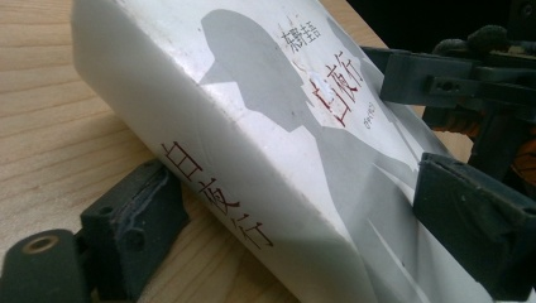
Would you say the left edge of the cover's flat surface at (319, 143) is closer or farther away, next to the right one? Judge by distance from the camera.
Closer.
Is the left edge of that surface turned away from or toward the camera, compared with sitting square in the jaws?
Toward.
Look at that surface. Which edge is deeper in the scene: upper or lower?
Upper.
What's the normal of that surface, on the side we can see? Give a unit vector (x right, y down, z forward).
x=0.60, y=-0.42, z=-0.68
